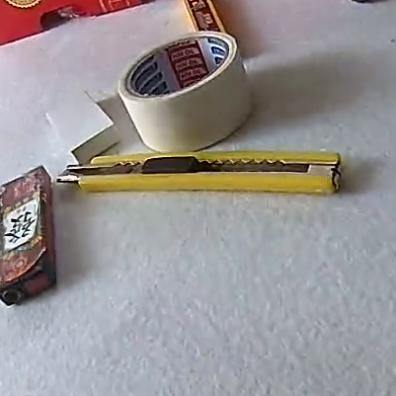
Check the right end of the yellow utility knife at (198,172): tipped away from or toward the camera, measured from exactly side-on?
Toward
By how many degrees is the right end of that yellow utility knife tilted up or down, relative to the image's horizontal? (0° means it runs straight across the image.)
Up by 1 degree
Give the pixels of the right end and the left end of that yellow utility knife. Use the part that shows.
(339,174) and (57,177)
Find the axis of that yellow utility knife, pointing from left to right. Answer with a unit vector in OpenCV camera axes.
x=0.88, y=0.02, z=-0.48
